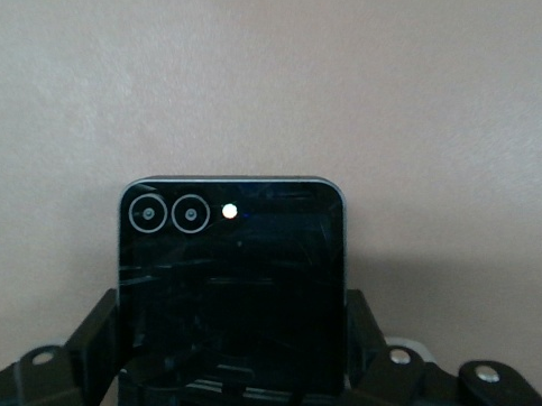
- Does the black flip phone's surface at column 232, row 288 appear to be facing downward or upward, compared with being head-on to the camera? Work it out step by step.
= Normal (right, down, forward): x=0.02, y=0.08, z=-1.00
Result: down
